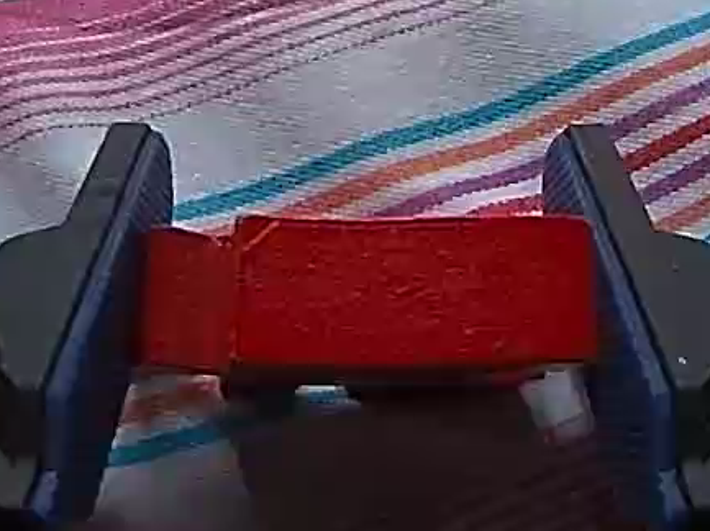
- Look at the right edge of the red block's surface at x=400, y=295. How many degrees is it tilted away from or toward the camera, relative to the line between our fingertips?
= 2 degrees away from the camera
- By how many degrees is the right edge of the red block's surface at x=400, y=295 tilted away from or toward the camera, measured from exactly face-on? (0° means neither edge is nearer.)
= 6 degrees away from the camera
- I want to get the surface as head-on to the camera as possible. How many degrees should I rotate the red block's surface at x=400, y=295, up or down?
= Turn it 8 degrees down
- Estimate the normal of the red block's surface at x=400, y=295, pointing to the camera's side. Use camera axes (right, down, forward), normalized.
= (0.06, -0.17, -0.98)
